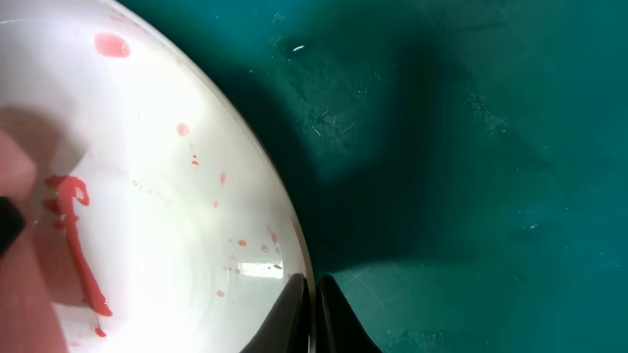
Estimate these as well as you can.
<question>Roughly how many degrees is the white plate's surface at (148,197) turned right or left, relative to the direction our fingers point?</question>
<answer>Left by 10°</answer>
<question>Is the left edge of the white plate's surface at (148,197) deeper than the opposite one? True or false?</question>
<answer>True</answer>
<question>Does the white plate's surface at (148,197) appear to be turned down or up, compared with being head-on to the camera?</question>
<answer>Down</answer>
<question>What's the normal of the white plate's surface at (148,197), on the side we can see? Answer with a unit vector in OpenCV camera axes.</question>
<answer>[-0.18, 0.31, -0.94]</answer>
